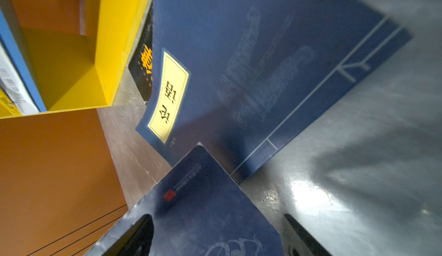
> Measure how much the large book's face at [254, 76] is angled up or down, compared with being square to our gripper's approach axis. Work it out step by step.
Normal (right, down, forward): [-0.59, 0.35, -0.73]
Fingers: [-0.04, -0.42, 0.91]
Result: down by 2°
